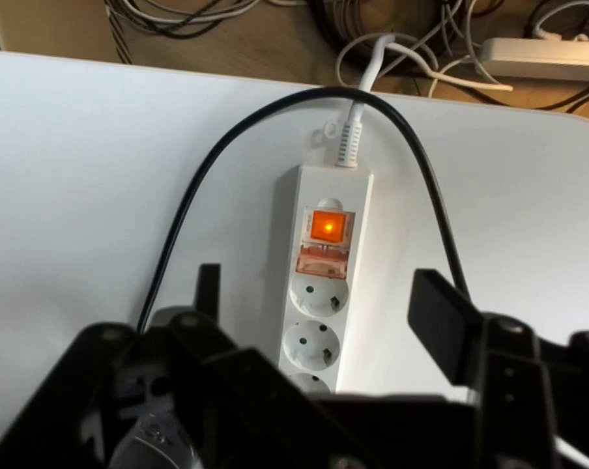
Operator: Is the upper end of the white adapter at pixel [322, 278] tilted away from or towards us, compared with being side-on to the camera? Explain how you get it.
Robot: Ends: upper [337, 167]; lower [307, 392]
Axis, lower to upper (right, down, forward): (0.10, -0.93, -0.34)
Result: towards
